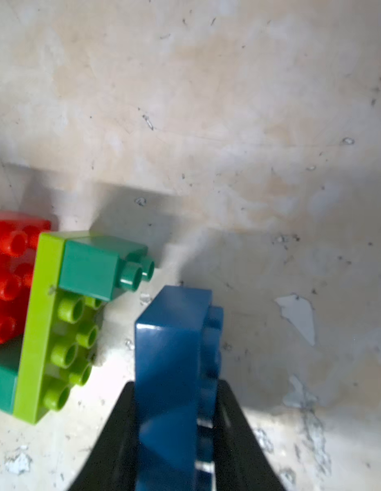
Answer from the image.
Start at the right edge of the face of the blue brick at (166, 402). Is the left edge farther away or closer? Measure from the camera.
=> farther away
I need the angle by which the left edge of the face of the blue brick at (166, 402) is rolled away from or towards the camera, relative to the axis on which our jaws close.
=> away by 10 degrees
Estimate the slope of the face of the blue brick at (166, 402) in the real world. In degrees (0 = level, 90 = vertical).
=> 5 degrees
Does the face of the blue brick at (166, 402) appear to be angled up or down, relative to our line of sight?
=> down
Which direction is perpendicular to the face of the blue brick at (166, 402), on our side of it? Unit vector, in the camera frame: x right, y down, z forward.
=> [-0.09, 0.14, -0.99]
